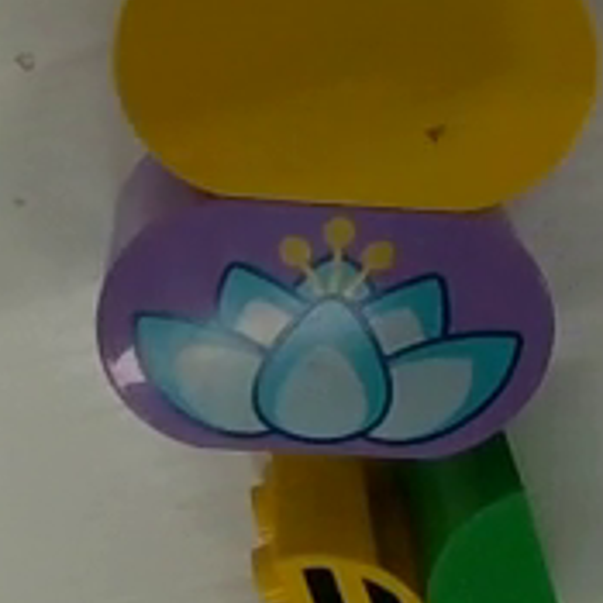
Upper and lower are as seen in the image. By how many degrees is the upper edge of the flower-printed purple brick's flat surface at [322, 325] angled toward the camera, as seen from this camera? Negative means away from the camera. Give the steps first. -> Normal (right, down, forward): x=0.05, y=0.45, z=-0.89
Result: 28
